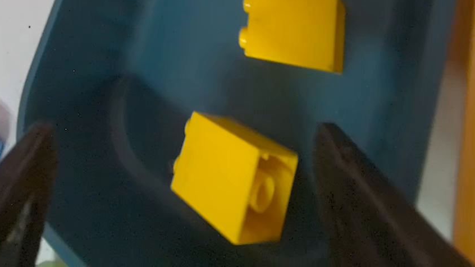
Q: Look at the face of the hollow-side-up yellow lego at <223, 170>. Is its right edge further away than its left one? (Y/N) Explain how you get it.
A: Normal (right, down, forward): x=-0.45, y=-0.02, z=-0.90
Result: N
